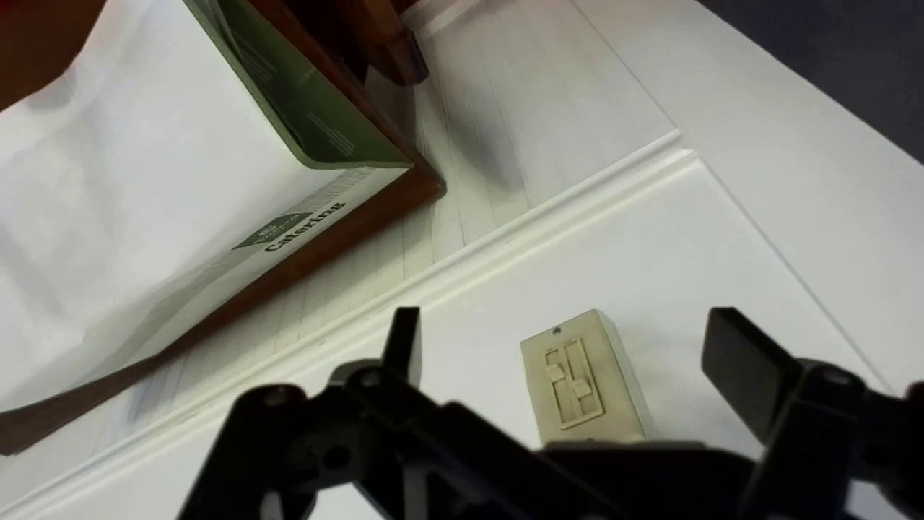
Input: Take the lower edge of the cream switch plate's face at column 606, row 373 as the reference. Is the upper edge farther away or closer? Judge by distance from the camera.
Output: Farther away
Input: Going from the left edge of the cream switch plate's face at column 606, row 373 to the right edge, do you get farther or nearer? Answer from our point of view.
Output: Nearer
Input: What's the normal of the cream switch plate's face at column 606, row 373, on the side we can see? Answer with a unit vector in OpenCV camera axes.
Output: [-0.50, -0.62, -0.61]
